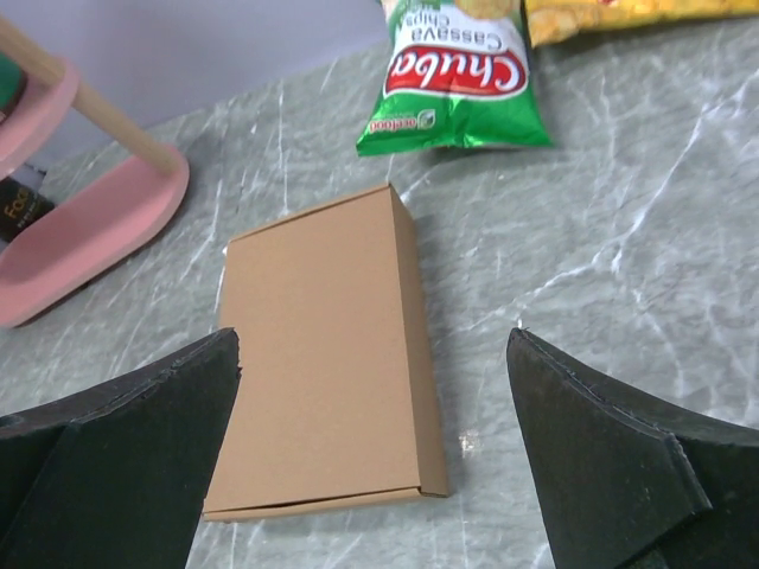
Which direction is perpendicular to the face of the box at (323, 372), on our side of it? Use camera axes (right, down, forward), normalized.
x=-0.40, y=-0.41, z=-0.82

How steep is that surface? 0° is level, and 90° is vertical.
0 degrees

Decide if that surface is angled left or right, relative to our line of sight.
left

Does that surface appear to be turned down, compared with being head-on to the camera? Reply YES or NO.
NO

